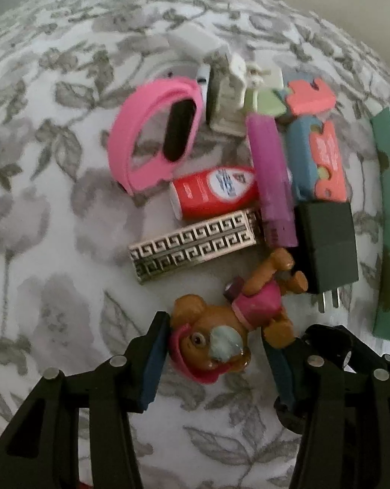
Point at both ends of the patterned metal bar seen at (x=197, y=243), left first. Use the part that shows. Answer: (x=133, y=265) and (x=261, y=222)
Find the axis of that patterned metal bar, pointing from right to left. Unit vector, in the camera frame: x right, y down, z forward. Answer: [-0.94, 0.31, -0.14]
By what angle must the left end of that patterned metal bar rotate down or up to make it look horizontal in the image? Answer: Turn it up by 18 deg
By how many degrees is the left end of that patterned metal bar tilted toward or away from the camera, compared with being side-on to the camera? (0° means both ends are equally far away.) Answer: Toward the camera by 10 deg
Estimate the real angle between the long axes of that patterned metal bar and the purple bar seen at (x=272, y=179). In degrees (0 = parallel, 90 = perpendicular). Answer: 77 deg
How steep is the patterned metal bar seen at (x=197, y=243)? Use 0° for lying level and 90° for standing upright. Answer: 0 deg
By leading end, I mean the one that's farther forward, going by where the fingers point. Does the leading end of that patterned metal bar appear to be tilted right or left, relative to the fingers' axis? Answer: Right
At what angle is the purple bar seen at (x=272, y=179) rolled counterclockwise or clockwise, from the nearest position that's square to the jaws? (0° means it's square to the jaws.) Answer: Counterclockwise by 7 deg
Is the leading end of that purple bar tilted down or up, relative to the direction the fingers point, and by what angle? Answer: Up by 73 deg
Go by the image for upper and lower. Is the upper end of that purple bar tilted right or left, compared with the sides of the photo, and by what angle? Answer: Left by 11 deg
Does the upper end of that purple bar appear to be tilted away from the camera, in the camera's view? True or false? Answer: True
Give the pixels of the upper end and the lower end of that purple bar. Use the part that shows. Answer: (x=257, y=112) and (x=283, y=248)
